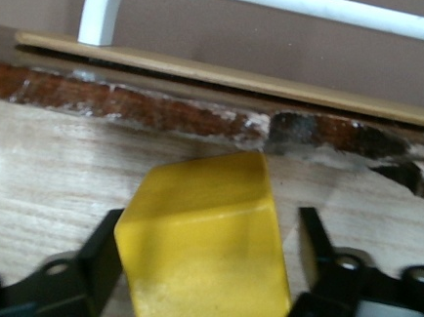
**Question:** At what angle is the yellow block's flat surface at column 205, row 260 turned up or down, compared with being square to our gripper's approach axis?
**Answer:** Down by 2°.

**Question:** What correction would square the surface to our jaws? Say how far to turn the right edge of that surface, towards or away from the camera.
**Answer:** Turn it away from the camera by 1°.

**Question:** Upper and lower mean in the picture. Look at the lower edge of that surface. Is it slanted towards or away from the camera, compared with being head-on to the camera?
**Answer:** Away.

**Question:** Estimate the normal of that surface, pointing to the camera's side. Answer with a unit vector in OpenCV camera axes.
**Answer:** x=-0.06, y=0.34, z=-0.94

